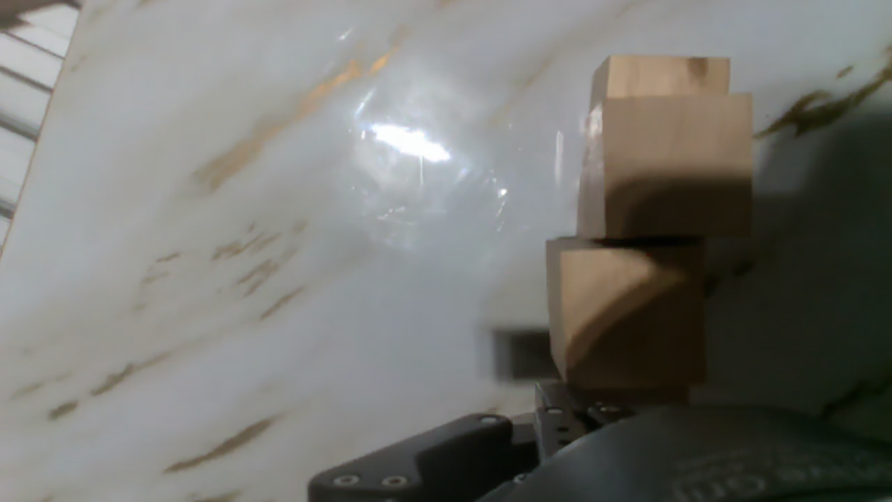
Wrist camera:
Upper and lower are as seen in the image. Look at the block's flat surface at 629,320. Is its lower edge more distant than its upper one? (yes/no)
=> Yes.
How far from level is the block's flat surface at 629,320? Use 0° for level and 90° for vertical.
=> 3°.
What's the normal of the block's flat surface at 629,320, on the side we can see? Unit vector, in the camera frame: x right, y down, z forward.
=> (-0.05, 0.09, -0.99)
